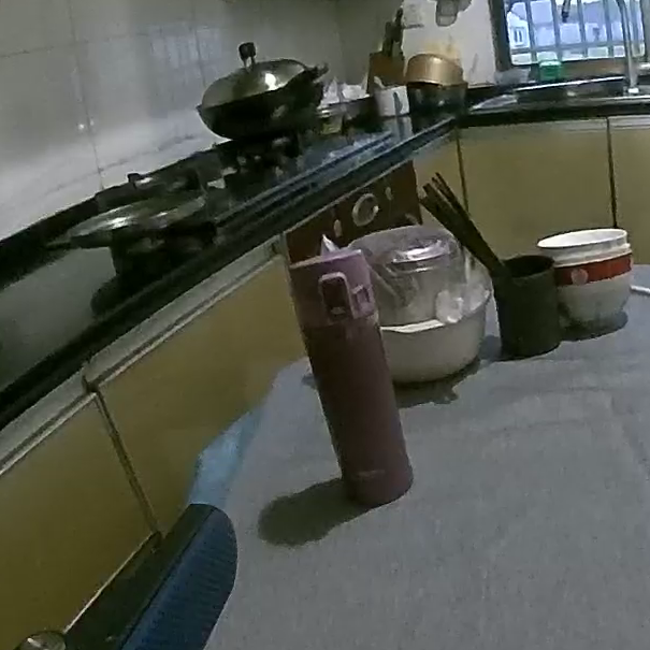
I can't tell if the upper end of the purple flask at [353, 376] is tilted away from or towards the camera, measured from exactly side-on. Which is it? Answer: towards
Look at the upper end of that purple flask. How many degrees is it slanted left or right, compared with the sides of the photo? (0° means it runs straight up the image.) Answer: 14 degrees left
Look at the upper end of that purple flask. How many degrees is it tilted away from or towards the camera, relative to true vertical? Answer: 1 degree towards
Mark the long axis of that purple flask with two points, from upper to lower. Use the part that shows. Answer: [323, 247] and [386, 503]
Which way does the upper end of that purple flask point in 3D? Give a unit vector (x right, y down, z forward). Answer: [-0.22, -0.89, -0.39]
